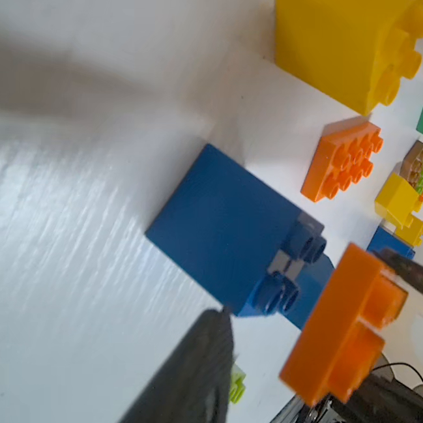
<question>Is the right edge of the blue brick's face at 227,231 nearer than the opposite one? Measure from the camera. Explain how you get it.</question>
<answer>Normal (right, down, forward): x=-0.35, y=-0.15, z=-0.92
Result: yes</answer>
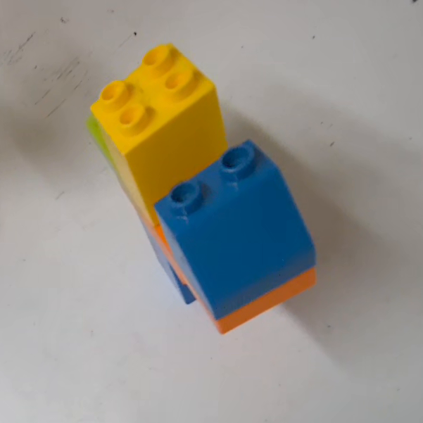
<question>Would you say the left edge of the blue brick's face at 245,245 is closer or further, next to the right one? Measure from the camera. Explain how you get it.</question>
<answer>Normal (right, down, forward): x=0.30, y=-0.01, z=-0.95
Result: closer</answer>
